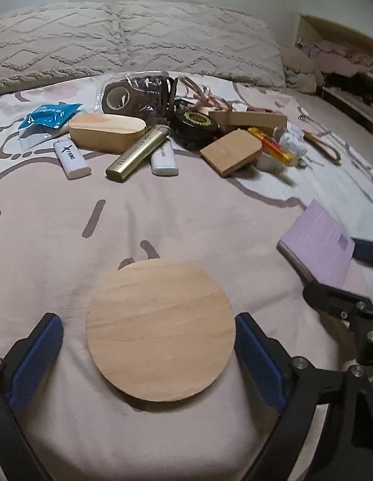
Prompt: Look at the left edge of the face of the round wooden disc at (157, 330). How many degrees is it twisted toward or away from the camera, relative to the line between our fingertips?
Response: 3° toward

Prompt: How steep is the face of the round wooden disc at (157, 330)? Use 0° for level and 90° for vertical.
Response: 6°

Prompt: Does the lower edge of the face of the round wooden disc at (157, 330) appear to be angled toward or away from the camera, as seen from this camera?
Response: toward

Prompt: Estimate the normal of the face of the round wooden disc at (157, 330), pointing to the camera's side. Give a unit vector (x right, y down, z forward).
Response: (0.21, -0.56, -0.80)

